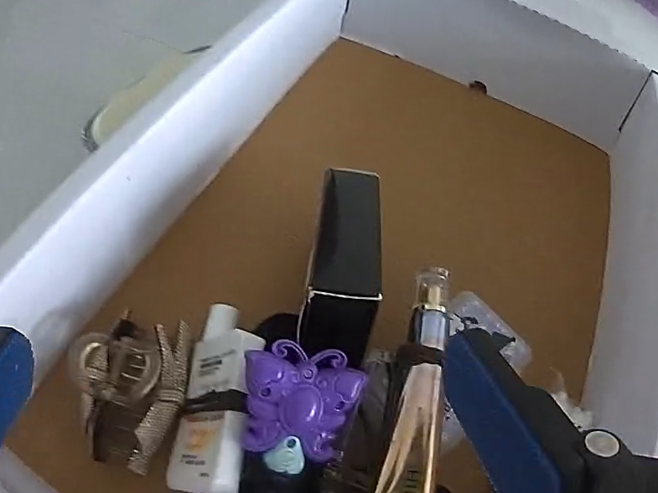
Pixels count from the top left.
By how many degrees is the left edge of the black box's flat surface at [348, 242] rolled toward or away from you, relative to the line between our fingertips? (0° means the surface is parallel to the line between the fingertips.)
1 deg toward me
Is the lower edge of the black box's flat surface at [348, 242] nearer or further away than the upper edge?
nearer
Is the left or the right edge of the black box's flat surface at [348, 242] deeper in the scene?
the right edge
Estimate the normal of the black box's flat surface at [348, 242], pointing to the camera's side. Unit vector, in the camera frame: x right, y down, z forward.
[0.16, -0.64, -0.75]
